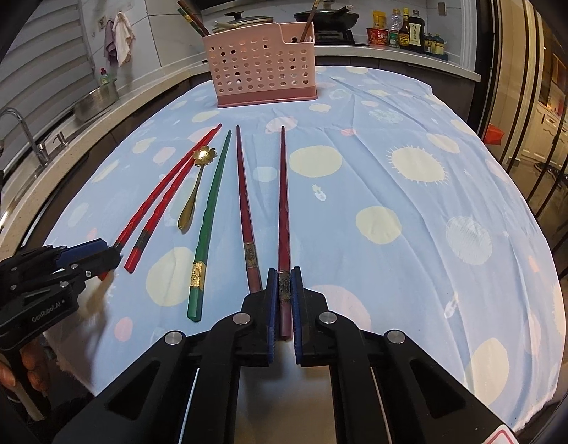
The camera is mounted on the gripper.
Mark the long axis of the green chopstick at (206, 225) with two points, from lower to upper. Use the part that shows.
(193, 321) and (230, 130)
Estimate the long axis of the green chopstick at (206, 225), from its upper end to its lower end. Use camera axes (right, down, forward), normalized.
[0.09, 0.73, -0.67]
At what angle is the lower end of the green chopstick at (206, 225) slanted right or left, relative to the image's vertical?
left by 11 degrees
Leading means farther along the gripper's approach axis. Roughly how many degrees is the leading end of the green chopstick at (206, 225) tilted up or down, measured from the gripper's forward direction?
up by 33 degrees
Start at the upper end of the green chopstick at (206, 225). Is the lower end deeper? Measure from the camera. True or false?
false
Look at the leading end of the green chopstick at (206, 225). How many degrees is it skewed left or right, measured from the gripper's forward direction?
left by 6 degrees
